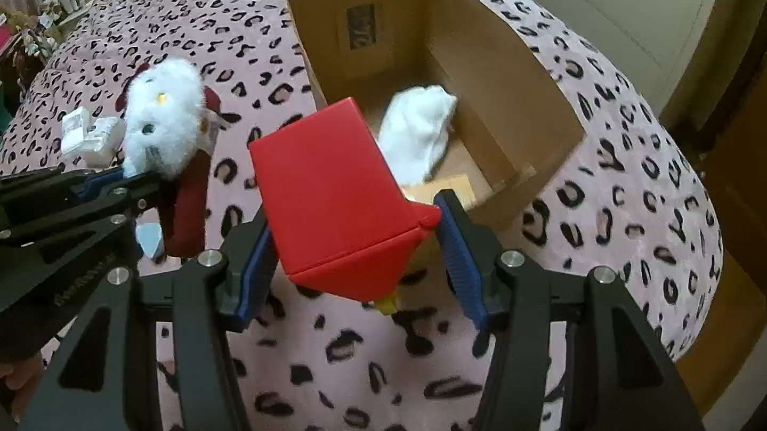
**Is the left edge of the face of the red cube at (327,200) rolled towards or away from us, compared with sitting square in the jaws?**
Away.

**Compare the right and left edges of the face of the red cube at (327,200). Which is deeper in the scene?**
Left.

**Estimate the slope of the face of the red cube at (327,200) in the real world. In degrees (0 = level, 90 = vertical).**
19°.

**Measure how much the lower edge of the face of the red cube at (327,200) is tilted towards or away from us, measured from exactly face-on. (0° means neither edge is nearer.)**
7° towards.

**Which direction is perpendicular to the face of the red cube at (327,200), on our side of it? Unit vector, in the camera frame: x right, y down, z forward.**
x=-0.07, y=-0.07, z=-0.99

